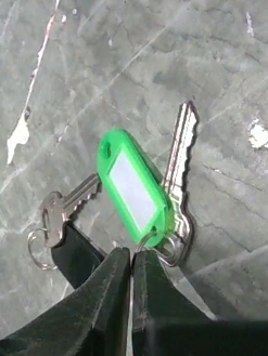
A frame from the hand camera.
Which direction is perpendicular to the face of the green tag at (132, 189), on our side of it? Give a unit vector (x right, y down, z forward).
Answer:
[-0.81, 0.05, -0.59]
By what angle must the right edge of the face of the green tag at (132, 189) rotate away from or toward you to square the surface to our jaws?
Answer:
turn it away from me by 51 deg
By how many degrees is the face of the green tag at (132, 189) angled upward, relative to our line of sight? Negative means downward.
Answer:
-7
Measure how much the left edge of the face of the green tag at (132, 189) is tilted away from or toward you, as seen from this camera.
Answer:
away by 54 deg
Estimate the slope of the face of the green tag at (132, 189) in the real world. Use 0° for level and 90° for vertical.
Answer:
2 deg
